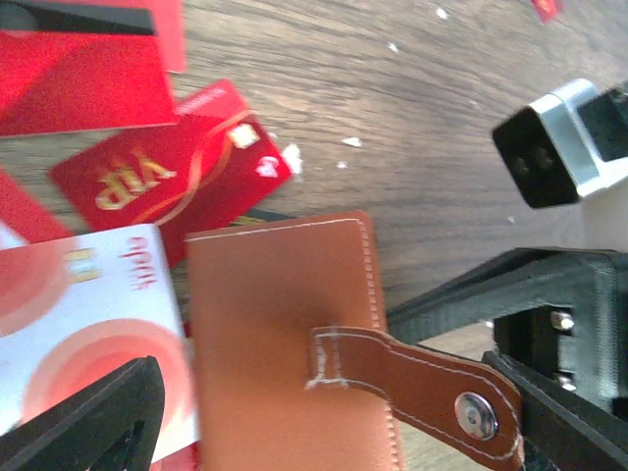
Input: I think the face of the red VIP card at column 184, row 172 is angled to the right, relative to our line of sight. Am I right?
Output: Yes.
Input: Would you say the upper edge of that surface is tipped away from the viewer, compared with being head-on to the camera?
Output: Yes.
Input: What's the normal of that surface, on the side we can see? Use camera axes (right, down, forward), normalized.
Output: [0.50, -0.14, -0.86]
